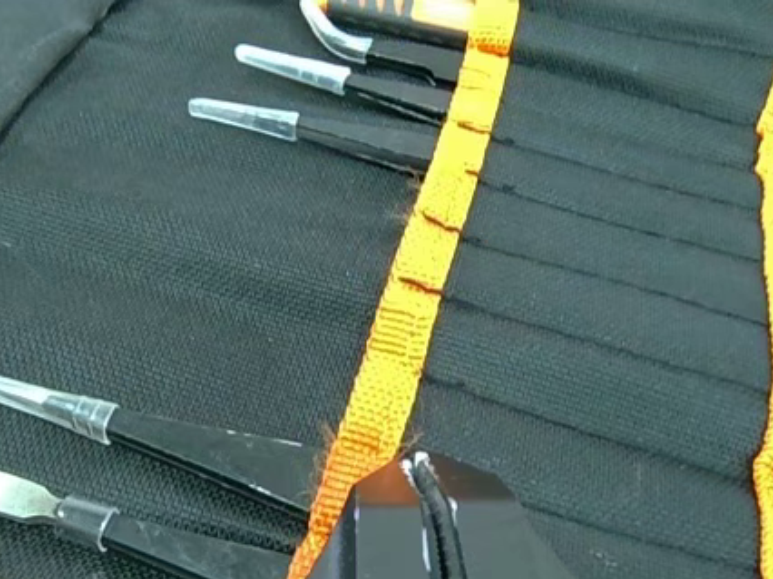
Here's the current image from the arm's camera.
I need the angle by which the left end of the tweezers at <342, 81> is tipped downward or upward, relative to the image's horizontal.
Up by 15°.
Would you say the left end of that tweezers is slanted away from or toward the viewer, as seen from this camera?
Away.
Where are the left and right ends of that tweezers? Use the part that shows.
<234, 52> and <447, 109>
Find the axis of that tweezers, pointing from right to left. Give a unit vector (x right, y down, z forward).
[-0.94, -0.30, 0.18]
